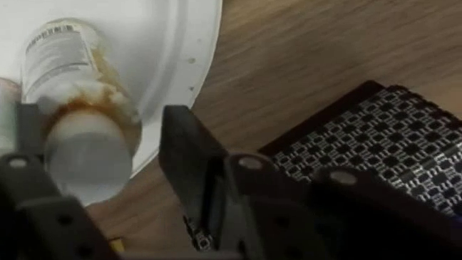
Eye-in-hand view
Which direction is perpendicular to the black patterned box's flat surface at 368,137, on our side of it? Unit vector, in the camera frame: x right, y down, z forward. (-0.46, -0.67, -0.58)
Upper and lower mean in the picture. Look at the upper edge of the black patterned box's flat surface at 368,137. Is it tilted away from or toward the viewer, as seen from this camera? Away
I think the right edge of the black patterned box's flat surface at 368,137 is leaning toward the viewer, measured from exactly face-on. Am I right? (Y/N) Y
